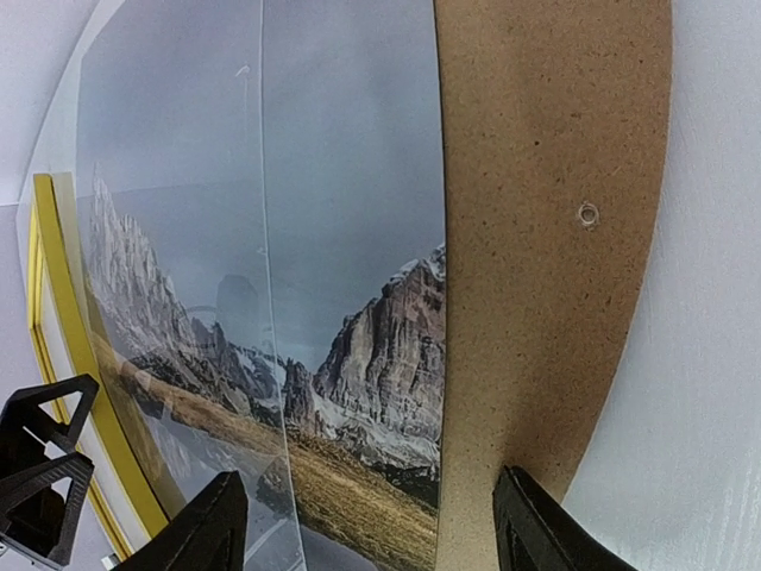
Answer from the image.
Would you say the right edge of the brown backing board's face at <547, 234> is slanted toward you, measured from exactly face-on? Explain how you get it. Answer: Normal (right, down, forward): [-0.54, 0.16, -0.83]
Result: Yes.
